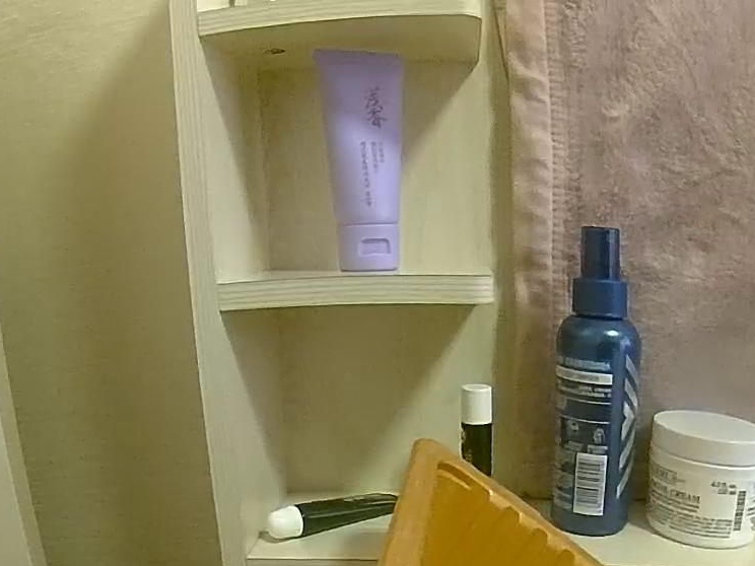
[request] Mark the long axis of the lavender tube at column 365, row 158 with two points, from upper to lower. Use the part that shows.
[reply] column 360, row 48 and column 368, row 270
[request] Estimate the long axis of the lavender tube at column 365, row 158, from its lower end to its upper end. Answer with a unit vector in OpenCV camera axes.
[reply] x=-0.02, y=-1.00, z=0.01
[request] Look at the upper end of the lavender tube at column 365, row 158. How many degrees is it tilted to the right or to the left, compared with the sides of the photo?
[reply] 2° to the left
